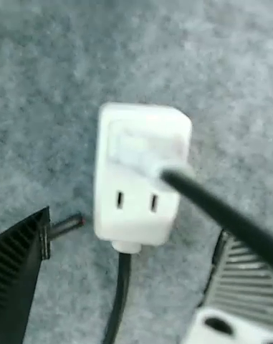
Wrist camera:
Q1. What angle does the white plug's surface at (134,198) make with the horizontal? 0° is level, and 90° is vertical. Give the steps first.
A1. Normal (right, down, forward): (0.03, 0.35, -0.94)
Up: (0.07, 0.30, -0.95)
Result: 4 degrees

